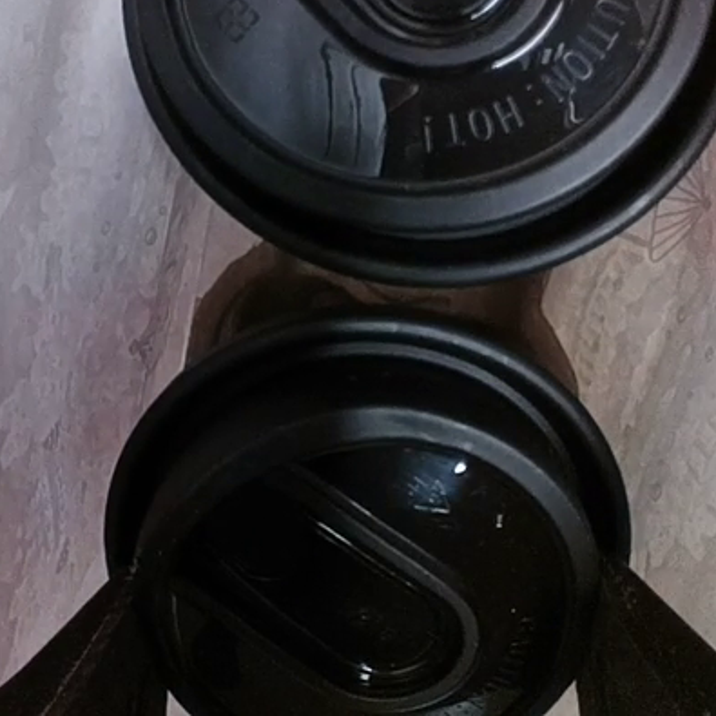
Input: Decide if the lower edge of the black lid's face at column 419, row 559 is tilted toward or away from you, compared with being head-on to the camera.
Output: Away
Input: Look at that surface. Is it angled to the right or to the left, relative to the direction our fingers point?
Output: Left
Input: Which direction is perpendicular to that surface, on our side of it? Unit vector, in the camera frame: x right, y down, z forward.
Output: (-0.15, 0.25, -0.96)
